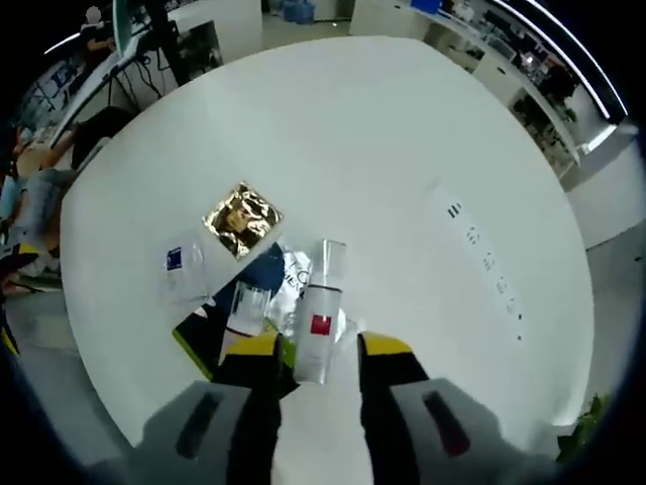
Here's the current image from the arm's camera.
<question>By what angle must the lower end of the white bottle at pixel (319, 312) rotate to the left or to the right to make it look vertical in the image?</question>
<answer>Turn it 9 deg right</answer>
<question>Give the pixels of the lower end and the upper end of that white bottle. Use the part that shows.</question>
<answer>(307, 383) and (331, 240)</answer>
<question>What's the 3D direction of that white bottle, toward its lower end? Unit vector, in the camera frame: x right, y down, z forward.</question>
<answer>(-0.16, 0.92, -0.36)</answer>
